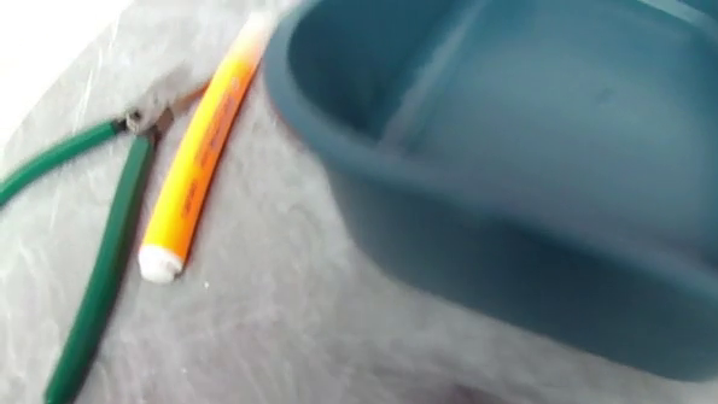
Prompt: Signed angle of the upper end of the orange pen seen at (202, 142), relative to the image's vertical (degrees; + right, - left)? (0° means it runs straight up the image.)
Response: 22

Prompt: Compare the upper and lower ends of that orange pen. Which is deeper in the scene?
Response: upper

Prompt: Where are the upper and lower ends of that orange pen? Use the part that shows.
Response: (267, 12) and (156, 282)

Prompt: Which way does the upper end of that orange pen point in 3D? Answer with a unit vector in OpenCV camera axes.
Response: x=0.09, y=-0.79, z=0.60

